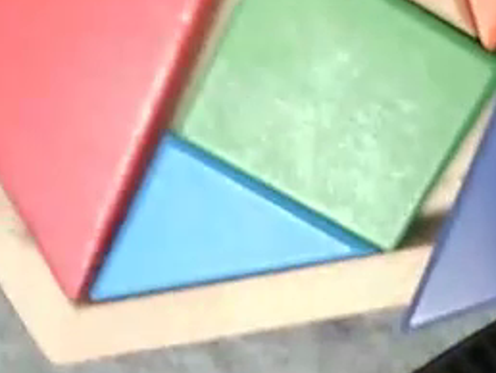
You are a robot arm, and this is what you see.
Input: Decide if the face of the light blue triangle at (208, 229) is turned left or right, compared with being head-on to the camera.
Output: Left.
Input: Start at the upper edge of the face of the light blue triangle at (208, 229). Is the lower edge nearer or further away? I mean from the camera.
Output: Further away.
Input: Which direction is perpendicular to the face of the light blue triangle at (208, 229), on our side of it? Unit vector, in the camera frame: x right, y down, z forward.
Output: x=-0.36, y=0.43, z=-0.83
